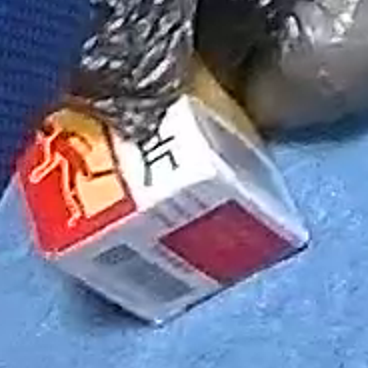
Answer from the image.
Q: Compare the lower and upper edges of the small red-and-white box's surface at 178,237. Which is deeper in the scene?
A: The lower edge.
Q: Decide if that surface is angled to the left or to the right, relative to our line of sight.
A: To the right.
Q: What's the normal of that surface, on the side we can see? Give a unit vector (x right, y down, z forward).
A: x=0.23, y=0.76, z=-0.61
